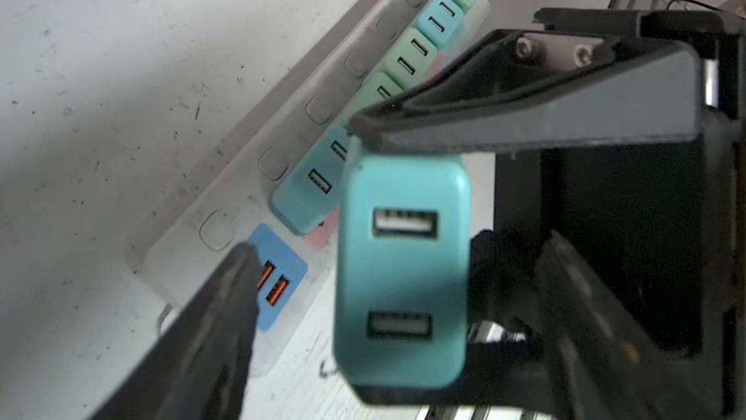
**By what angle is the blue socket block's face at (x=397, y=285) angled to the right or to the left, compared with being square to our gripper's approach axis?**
3° left

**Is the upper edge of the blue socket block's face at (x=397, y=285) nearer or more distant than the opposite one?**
nearer

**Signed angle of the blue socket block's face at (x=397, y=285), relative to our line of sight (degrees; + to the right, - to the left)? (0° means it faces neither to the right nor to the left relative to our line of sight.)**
-2

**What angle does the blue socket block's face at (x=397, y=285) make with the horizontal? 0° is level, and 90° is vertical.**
44°

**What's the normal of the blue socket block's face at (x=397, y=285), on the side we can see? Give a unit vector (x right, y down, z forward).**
x=-0.08, y=0.37, z=-0.93

